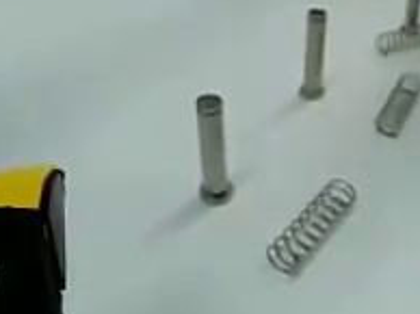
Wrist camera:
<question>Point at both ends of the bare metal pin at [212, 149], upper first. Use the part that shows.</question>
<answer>[209, 94] and [216, 204]</answer>
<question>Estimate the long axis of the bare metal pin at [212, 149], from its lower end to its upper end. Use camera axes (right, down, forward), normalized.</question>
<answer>x=-0.04, y=-0.69, z=-0.73</answer>
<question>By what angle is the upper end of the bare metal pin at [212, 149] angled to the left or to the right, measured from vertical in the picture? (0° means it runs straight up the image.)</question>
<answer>left by 4°</answer>
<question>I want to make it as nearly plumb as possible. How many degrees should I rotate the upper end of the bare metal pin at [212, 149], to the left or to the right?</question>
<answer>turn it left by 1°</answer>
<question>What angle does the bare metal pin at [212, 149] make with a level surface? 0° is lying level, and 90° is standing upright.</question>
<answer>87°</answer>
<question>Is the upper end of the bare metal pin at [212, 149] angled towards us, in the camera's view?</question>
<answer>yes</answer>
